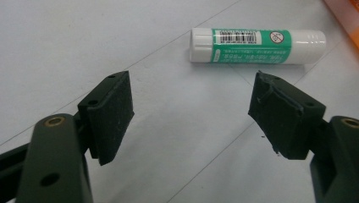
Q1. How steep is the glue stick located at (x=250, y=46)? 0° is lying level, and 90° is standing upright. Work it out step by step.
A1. Ends: right (x=325, y=48); left (x=190, y=45)
Axis, left to right (right, down, forward): [1.00, 0.01, 0.03]
Up: [0.03, -0.40, -0.92]
Result: 0°

